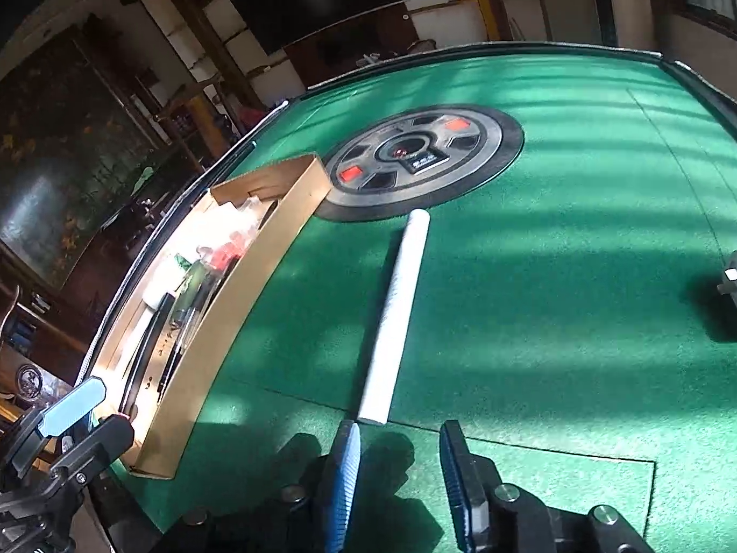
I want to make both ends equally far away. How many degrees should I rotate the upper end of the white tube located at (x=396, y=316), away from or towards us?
turn it towards us by 35°
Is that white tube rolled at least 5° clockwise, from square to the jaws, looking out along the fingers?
yep
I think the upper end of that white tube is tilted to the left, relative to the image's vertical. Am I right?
nope
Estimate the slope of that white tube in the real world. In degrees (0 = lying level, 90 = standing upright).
1°
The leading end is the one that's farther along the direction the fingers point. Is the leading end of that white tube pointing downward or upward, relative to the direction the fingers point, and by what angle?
upward by 48°
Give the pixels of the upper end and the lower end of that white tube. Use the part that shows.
(x=422, y=209) and (x=370, y=424)
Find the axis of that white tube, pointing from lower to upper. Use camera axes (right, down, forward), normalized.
[0.25, -0.77, 0.59]
